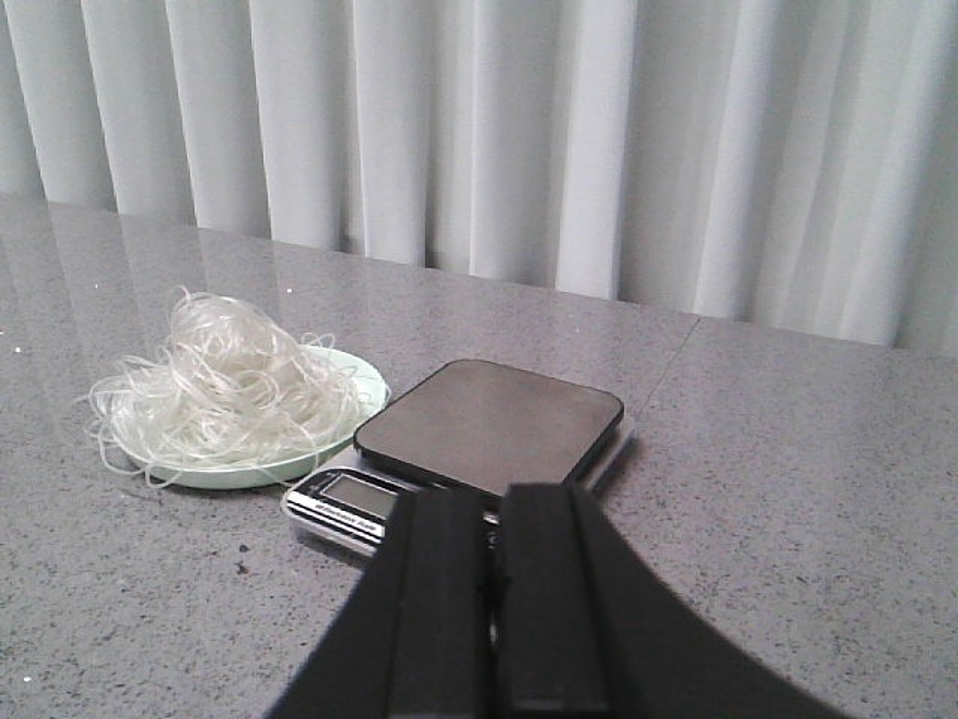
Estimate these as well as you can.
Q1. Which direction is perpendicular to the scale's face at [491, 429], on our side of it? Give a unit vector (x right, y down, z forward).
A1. x=0.00, y=-0.90, z=-0.45

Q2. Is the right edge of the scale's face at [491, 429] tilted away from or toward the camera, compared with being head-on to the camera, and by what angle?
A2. 0°

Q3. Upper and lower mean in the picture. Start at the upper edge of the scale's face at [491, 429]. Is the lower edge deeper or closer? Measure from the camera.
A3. closer

